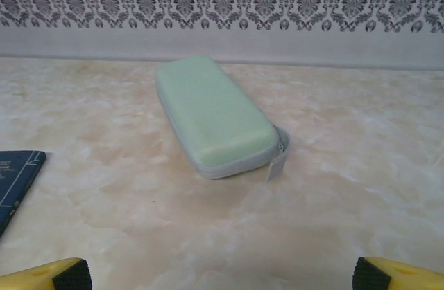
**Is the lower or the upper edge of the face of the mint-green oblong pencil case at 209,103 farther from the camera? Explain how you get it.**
Normal (right, down, forward): (-0.08, -0.72, -0.69)
Result: the upper edge

